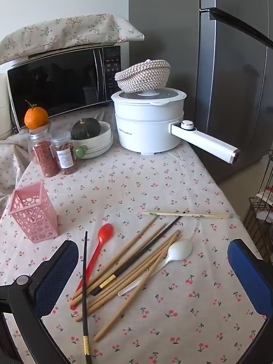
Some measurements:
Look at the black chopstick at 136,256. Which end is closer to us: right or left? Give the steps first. Ends: right 181,215; left 91,294
Axis, left to right (right, down, forward): (0.72, -0.45, 0.53)
Result: Left
